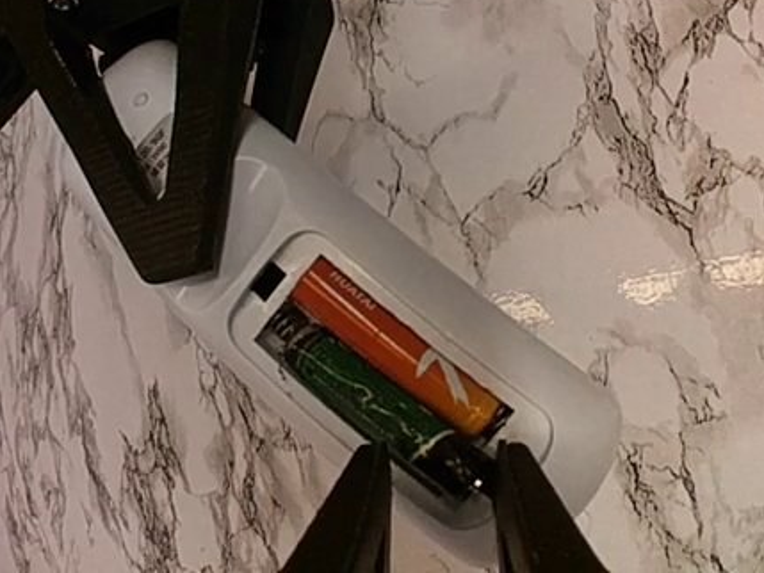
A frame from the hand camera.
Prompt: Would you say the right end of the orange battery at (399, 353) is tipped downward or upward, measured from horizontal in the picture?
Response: downward

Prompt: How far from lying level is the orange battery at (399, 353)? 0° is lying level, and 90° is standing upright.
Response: 13°

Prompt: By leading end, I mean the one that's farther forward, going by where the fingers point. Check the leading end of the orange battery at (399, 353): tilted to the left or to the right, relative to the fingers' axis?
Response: to the left

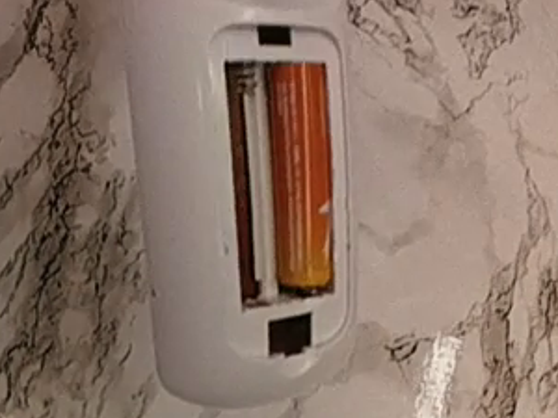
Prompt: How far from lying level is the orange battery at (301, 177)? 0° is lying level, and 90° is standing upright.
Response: 34°

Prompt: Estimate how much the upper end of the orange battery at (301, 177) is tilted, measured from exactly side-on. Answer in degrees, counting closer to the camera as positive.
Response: 4

